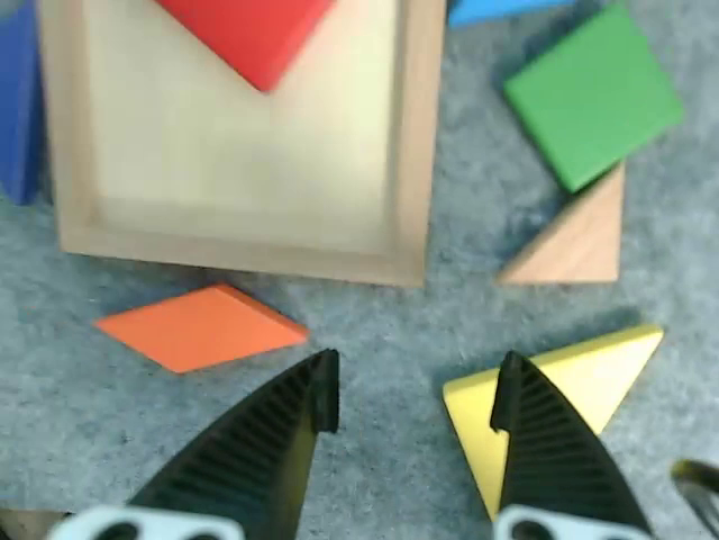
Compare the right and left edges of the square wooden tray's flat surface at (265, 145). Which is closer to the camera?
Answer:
The right edge
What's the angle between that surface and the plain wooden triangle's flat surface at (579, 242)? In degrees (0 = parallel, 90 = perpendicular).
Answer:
3 degrees
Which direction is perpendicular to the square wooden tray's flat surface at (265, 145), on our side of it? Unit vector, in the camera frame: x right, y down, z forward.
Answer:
(-0.20, 0.25, -0.95)
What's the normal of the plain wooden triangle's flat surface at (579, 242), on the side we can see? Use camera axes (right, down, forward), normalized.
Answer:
(-0.15, 0.25, -0.96)
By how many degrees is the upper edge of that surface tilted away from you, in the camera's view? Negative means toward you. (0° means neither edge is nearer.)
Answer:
-12
